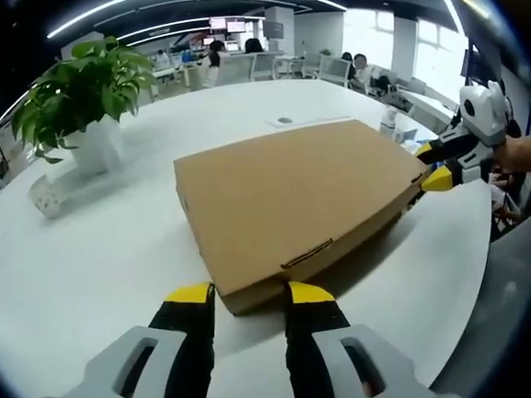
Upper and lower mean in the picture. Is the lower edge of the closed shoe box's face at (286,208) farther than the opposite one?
No.
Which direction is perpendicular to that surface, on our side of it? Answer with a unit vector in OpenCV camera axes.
x=0.03, y=-0.70, z=-0.71
